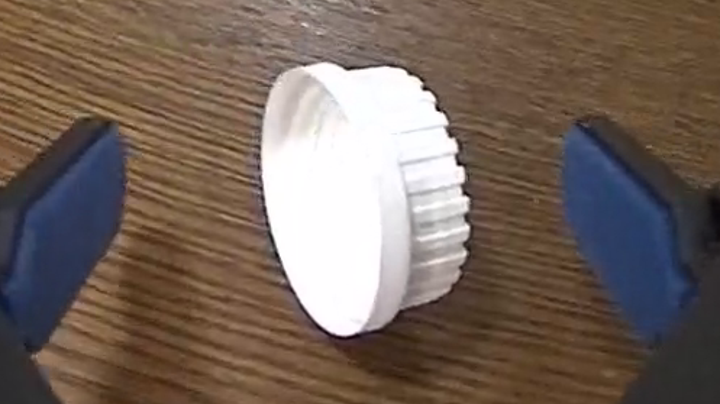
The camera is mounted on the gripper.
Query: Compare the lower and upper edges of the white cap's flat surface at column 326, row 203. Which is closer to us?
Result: upper
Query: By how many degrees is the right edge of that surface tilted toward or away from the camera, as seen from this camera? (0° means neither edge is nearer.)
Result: toward by 62 degrees
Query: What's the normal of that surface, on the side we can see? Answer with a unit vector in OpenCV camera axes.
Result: x=-0.86, y=0.16, z=-0.49
